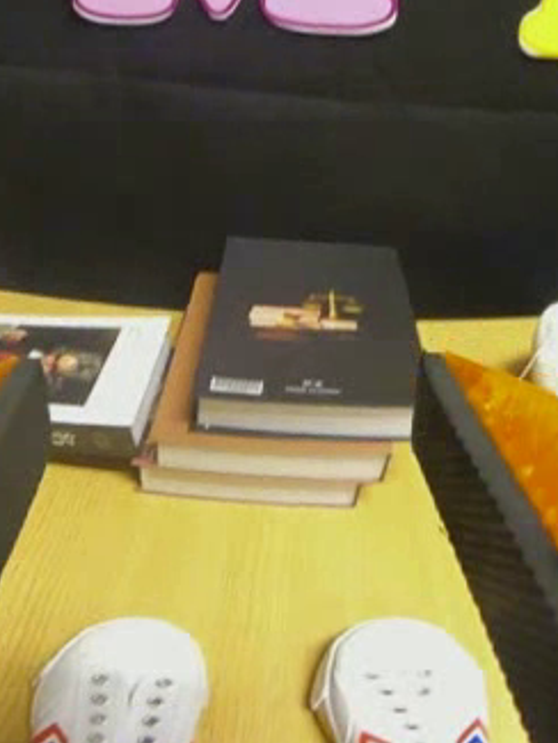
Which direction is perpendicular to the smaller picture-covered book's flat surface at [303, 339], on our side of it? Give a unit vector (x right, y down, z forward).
x=0.06, y=-0.77, z=-0.63
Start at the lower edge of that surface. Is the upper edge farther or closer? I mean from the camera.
farther
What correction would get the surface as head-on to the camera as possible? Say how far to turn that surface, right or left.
turn it left by 7 deg
